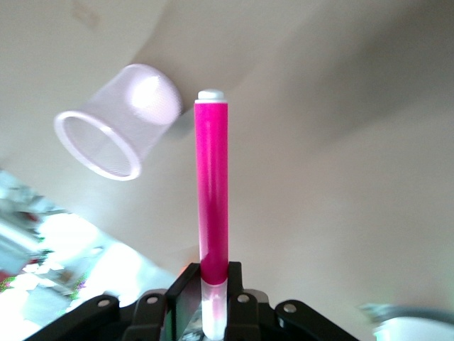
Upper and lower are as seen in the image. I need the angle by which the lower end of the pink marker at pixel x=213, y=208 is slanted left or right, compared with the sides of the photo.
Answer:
2 deg right
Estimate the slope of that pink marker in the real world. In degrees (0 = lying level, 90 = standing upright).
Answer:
31 deg
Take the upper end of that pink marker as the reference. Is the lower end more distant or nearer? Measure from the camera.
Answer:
More distant
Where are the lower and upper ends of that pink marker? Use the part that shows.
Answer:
x=217, y=340 and x=209, y=89
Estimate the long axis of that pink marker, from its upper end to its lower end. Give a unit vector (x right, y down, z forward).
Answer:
(0.01, 0.96, 0.29)
